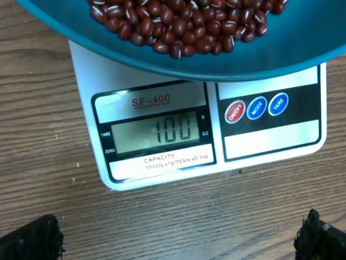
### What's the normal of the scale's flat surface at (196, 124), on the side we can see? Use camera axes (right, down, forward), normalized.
(0.08, 0.19, -0.98)

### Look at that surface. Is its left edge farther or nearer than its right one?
nearer

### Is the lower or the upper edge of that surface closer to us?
upper

